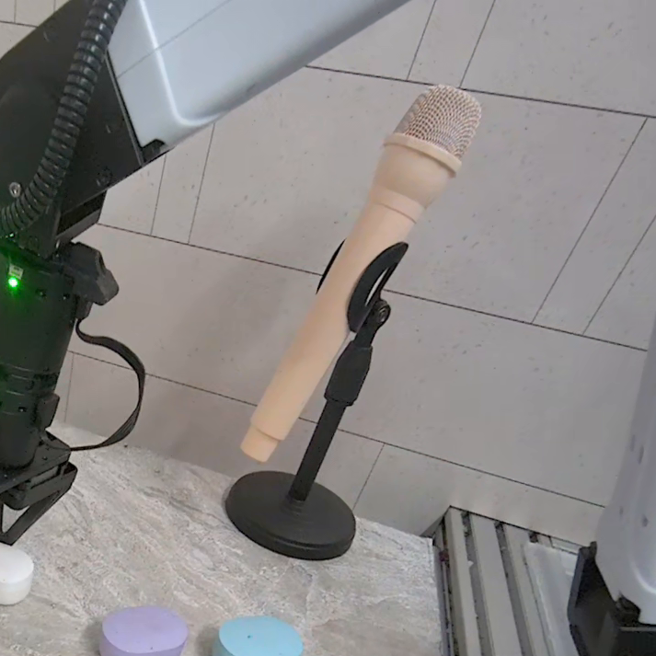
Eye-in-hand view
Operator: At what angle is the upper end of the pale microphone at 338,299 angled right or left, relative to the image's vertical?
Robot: 28 degrees right
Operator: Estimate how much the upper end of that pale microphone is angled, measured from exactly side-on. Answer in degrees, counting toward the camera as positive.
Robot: 4
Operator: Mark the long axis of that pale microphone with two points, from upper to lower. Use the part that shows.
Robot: 453,87 and 252,457
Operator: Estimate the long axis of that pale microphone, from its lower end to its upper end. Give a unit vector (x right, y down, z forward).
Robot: [0.46, -0.88, -0.10]
